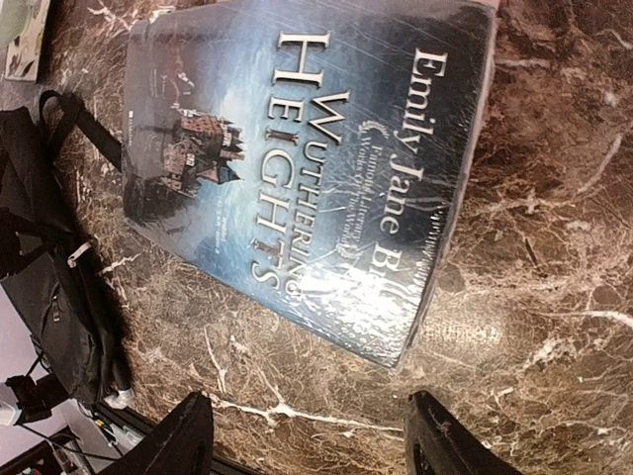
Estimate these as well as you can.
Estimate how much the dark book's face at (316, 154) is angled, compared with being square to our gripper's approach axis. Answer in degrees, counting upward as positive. 7
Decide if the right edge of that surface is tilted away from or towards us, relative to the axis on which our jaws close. towards
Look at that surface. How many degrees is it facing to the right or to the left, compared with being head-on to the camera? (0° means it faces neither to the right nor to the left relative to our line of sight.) left by 31 degrees
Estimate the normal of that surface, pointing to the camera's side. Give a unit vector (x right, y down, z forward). x=-0.51, y=0.27, z=-0.82
